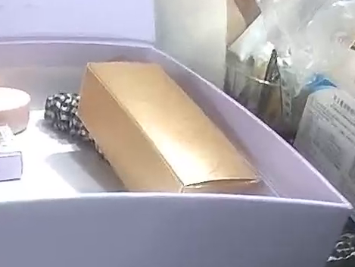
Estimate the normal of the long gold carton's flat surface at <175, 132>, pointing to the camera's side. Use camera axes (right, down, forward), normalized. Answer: x=0.29, y=-0.78, z=-0.55
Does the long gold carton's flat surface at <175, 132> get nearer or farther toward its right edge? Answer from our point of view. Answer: farther
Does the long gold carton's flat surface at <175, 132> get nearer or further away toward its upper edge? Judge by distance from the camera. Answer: further away
